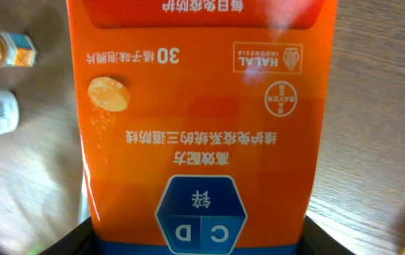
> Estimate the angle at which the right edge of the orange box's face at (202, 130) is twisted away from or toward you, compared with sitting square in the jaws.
toward me by 1 degree
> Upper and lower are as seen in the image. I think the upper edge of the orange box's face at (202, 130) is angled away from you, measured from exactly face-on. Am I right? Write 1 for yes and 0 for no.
0
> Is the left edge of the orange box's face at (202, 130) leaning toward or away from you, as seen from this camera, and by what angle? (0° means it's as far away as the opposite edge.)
toward me by 3 degrees
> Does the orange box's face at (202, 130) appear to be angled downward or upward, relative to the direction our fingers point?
upward
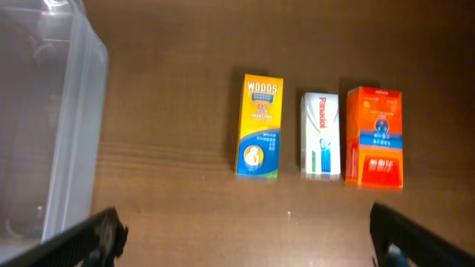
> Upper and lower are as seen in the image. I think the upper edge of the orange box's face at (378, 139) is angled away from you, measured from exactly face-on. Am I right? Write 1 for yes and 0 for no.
1
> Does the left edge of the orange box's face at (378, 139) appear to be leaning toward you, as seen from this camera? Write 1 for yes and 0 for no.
1
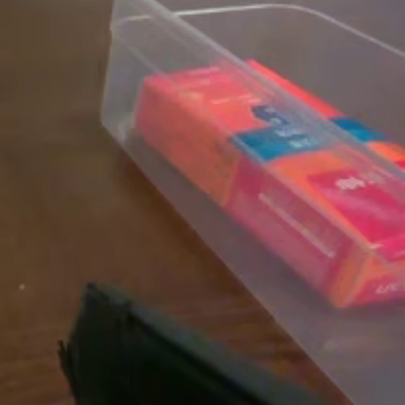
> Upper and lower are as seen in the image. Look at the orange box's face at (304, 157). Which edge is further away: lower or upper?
the lower edge
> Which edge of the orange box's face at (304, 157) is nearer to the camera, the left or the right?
the right edge
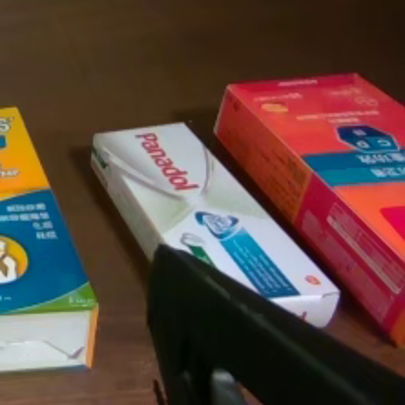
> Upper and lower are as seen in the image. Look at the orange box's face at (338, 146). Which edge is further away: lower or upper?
the upper edge
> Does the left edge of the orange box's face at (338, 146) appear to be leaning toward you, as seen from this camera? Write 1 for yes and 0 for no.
1
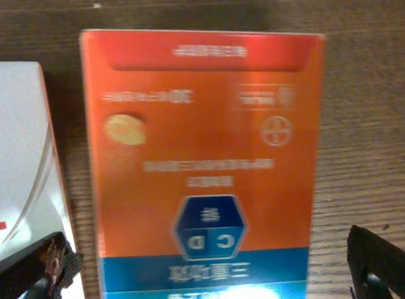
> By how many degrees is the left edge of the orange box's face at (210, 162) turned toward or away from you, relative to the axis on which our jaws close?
toward me by 5 degrees
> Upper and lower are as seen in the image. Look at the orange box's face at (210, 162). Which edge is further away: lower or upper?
the lower edge
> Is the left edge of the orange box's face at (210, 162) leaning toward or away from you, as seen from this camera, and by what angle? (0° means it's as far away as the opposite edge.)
toward me by 8 degrees
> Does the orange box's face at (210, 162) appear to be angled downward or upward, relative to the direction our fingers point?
upward
